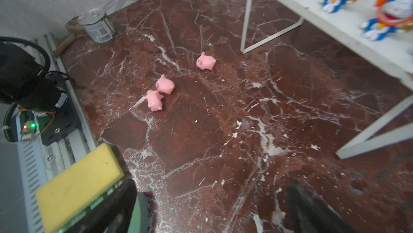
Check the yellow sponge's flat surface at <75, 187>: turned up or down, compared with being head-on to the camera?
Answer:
Up
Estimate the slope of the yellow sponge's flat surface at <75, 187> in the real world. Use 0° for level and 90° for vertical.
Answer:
6°
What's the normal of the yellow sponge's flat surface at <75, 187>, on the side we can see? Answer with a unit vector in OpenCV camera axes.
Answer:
x=0.01, y=-0.43, z=-0.90
